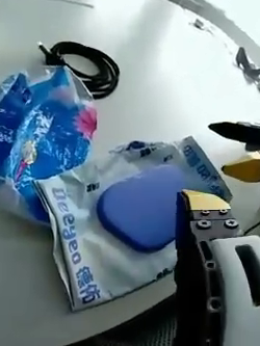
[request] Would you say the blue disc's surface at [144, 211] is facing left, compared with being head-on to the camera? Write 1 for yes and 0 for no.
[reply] 0
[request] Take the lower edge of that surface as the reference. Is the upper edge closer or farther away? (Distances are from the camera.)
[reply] farther away
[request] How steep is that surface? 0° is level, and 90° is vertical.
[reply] 2°
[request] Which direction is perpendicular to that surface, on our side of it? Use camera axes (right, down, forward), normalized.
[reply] [0.51, -0.47, -0.72]
